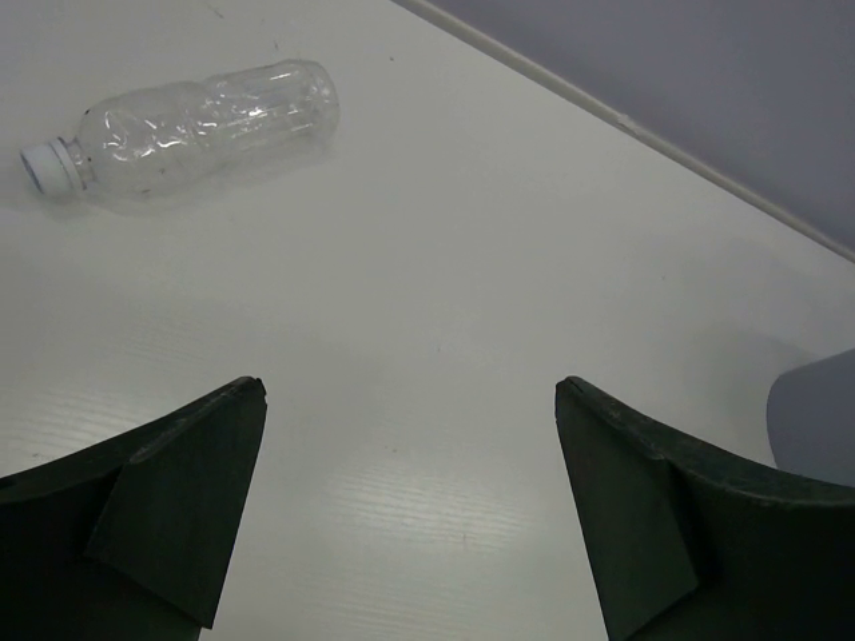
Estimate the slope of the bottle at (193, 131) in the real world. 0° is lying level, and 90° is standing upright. 2 degrees.
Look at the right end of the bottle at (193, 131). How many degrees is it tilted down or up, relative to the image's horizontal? 17 degrees up.
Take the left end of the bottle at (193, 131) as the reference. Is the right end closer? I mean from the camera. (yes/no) No.
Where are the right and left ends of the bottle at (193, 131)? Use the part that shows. (333, 88) and (32, 180)
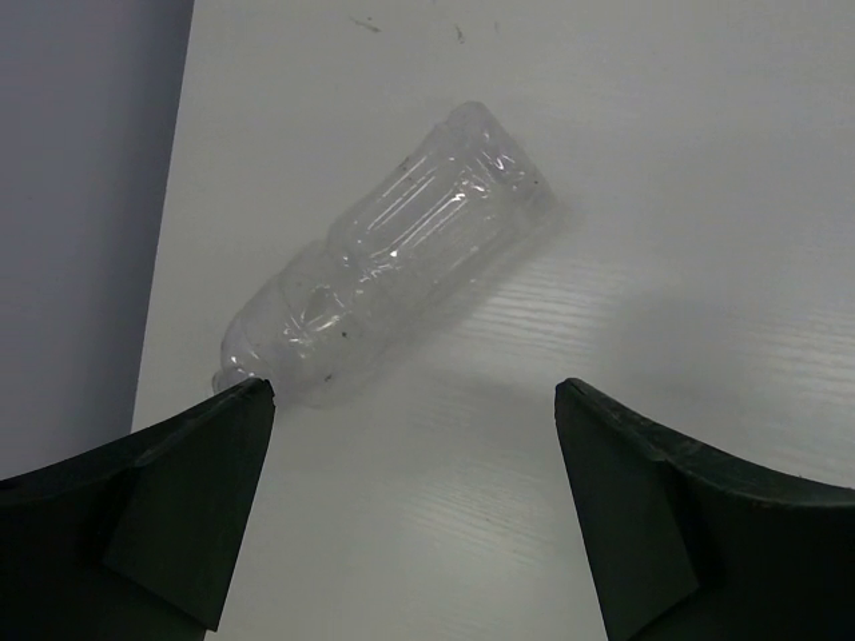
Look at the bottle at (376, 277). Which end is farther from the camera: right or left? Left.
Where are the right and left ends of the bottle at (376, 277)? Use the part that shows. (521, 149) and (231, 407)
